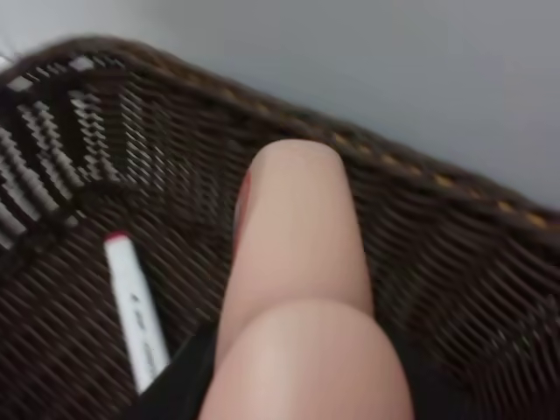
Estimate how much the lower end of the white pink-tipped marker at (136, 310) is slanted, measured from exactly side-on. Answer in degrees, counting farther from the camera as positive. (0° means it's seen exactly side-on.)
-31
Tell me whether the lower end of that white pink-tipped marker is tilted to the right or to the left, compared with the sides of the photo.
Right.
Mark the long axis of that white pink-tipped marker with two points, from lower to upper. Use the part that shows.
(157, 388) and (115, 235)
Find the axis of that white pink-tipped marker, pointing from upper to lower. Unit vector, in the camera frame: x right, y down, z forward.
x=0.38, y=0.73, z=-0.57
